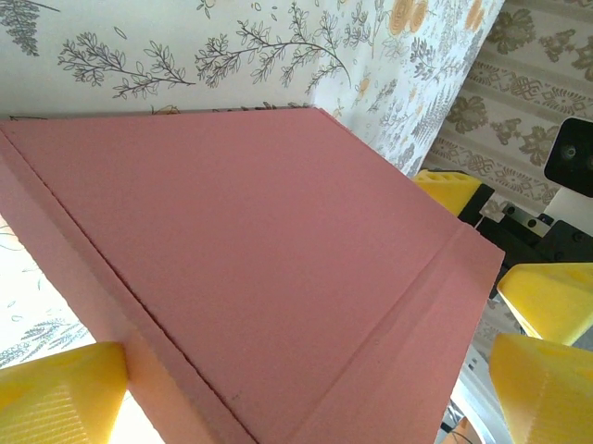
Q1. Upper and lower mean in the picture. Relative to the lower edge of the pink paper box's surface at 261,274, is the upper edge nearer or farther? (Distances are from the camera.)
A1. farther

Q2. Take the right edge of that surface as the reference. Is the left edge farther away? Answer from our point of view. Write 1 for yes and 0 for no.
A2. 0

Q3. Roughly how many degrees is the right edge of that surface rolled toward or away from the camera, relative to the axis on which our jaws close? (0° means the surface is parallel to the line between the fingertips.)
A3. away by 25°

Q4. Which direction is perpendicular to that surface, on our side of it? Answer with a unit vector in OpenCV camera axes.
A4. (0.40, -0.73, -0.55)

